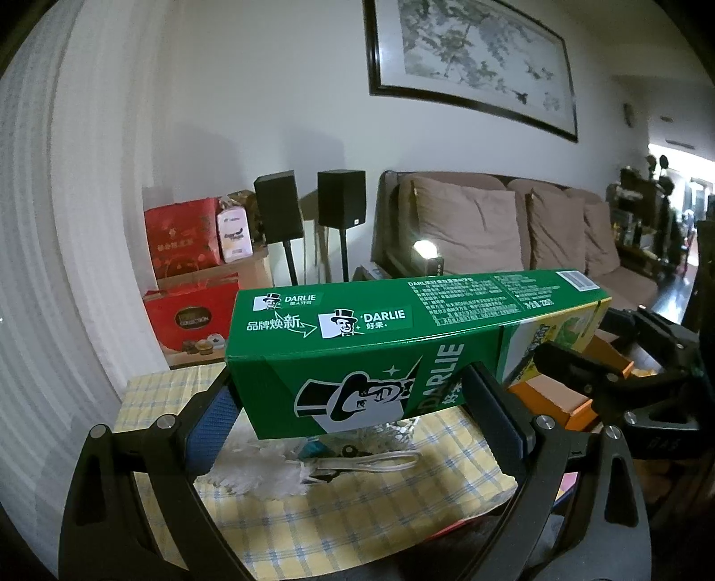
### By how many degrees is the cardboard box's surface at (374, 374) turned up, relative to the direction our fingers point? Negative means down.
-10

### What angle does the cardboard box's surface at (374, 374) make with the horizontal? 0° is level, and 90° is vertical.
88°

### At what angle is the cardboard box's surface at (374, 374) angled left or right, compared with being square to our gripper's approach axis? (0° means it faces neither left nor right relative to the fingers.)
12° right

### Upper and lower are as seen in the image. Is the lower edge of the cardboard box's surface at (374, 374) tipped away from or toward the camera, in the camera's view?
away from the camera

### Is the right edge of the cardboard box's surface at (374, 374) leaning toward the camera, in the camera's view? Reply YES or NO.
NO

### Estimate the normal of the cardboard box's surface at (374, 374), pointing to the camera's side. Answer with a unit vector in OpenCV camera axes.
(0.22, 0.42, -0.88)

